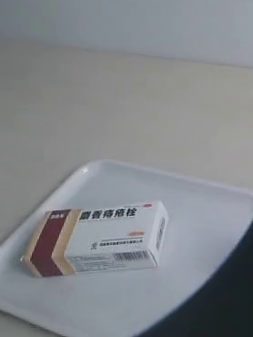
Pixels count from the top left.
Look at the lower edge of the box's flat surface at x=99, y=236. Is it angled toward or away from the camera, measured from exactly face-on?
toward
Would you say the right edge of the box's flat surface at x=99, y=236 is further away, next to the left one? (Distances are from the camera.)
no
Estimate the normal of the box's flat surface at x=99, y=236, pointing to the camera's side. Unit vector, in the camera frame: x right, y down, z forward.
x=-0.33, y=-0.68, z=-0.66
